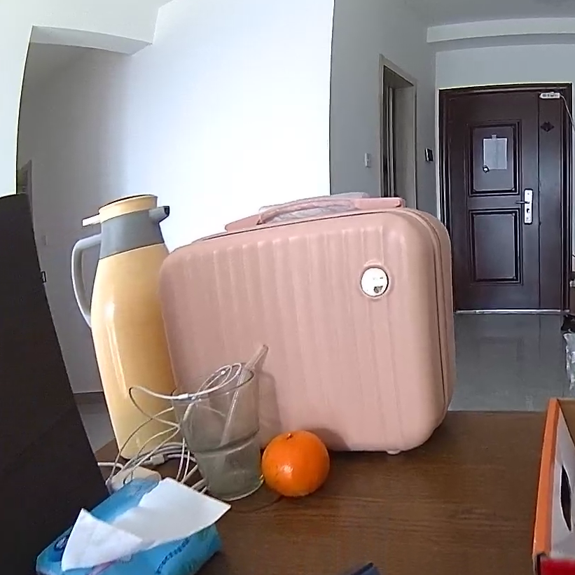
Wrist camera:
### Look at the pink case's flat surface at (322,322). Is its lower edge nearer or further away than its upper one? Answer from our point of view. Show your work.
Normal (right, down, forward): x=-0.43, y=0.17, z=-0.89
Result: further away

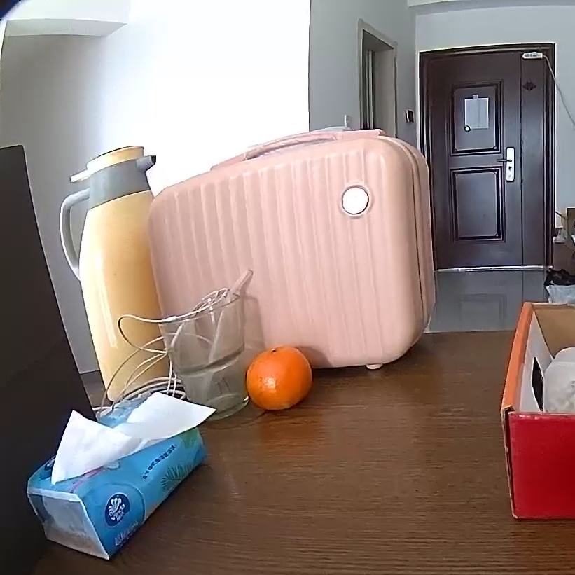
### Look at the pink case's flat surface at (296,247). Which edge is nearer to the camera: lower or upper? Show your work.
Normal (right, down, forward): x=-0.38, y=0.24, z=-0.89
Result: upper

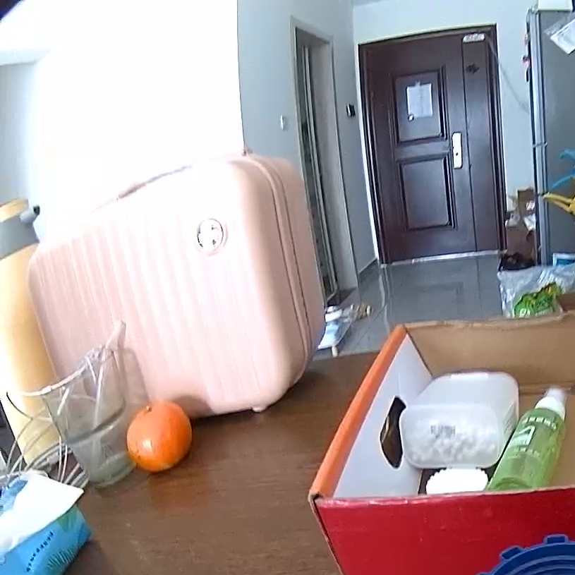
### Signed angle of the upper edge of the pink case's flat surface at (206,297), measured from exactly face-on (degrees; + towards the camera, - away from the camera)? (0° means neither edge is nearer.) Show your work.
Normal (right, down, forward): x=-0.29, y=0.27, z=-0.92
Result: 19

